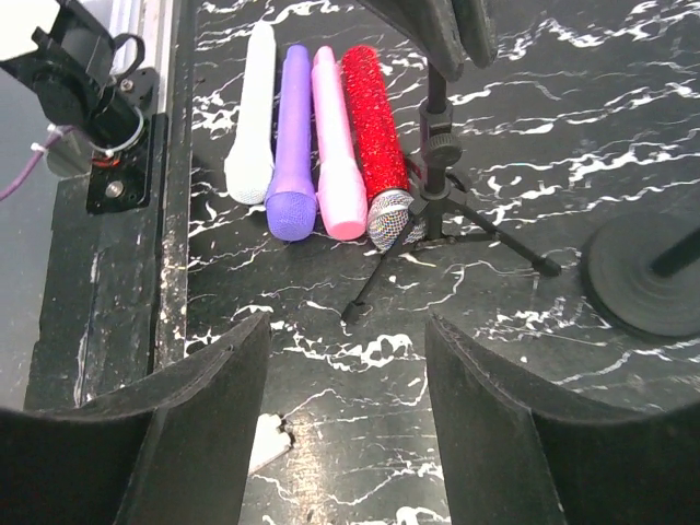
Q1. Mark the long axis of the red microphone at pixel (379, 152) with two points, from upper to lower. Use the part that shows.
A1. (359, 45) and (397, 248)

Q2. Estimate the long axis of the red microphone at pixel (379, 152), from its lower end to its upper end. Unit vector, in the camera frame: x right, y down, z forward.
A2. [-0.12, -0.89, 0.43]

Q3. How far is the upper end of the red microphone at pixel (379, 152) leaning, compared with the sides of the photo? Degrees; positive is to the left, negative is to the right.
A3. 11

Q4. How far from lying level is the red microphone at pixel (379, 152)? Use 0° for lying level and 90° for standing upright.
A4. 2 degrees

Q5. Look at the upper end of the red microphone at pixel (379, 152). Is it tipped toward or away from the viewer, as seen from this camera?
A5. away from the viewer

